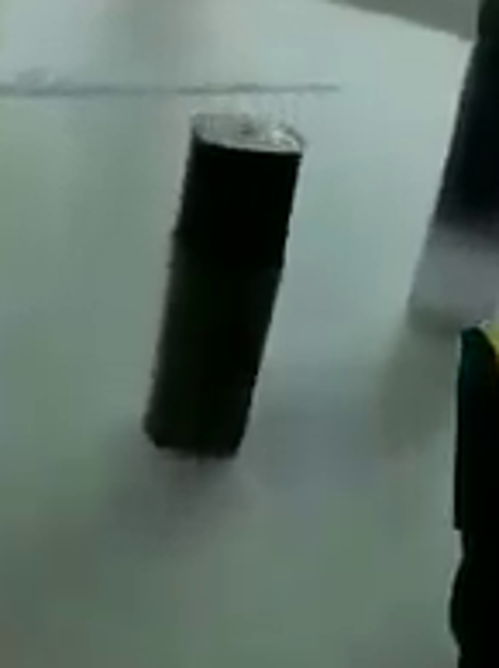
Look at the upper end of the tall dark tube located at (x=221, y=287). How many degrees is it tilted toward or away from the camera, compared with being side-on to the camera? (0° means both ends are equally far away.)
32° toward
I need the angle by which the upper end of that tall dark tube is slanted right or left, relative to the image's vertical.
11° right
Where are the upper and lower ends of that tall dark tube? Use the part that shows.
(x=253, y=120) and (x=187, y=453)
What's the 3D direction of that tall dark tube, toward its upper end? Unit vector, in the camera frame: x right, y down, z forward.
[0.18, -0.82, -0.55]
